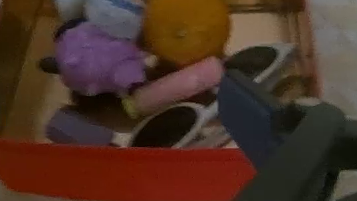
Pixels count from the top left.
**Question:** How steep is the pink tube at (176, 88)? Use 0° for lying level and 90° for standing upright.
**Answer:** 16°

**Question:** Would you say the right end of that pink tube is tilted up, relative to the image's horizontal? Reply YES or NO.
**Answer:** YES

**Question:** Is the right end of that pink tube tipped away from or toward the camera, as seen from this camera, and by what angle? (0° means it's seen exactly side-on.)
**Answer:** 10° toward

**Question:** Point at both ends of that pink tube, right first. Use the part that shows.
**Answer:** (225, 67) and (128, 108)

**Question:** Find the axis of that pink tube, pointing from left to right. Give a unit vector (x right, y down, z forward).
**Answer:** x=0.91, y=-0.37, z=-0.18

